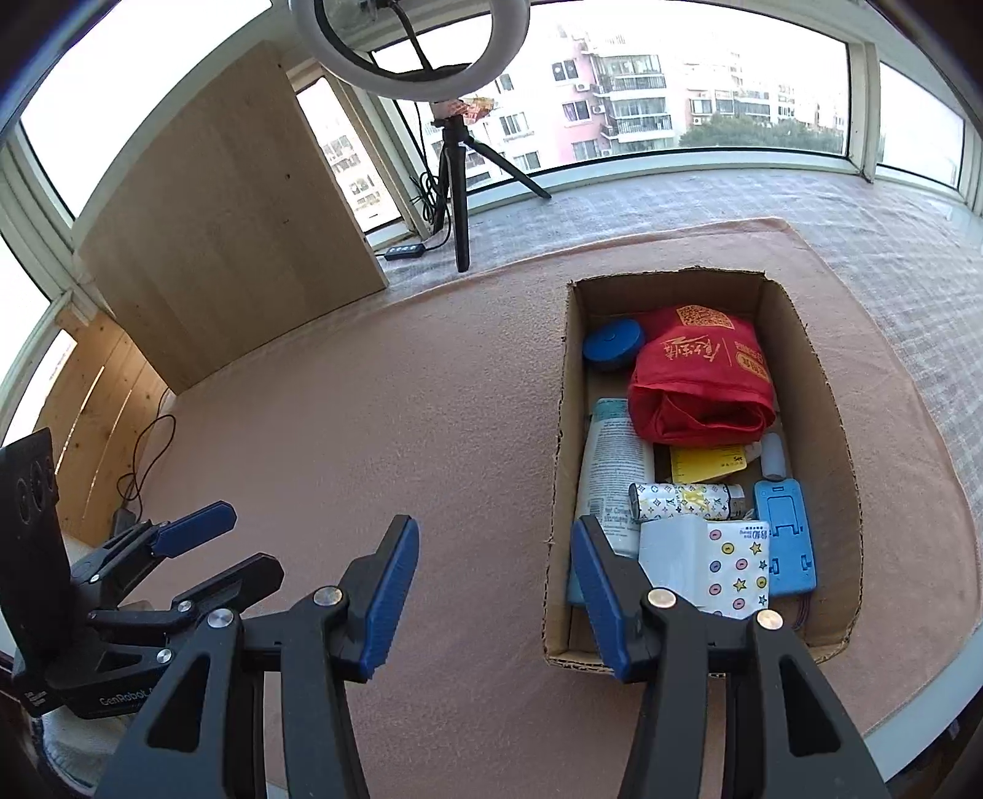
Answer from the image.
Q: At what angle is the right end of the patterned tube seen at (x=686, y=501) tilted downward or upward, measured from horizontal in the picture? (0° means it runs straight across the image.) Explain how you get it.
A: Ends: right (x=744, y=502); left (x=627, y=500)
Result: Downward by 1°.
